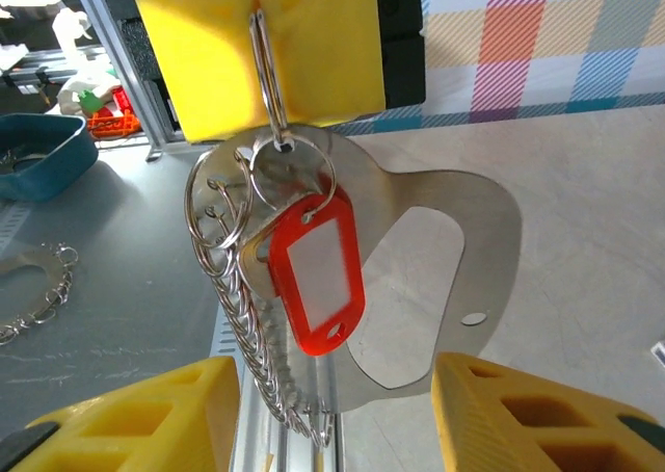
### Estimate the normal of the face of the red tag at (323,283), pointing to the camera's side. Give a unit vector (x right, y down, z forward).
[0.48, 0.43, -0.77]

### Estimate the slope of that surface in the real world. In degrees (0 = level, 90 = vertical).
77 deg

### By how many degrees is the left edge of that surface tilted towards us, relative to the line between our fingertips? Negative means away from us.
28

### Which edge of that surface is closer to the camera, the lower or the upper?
upper

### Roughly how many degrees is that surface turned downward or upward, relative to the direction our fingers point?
1 deg down

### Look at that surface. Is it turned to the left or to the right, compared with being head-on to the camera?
right

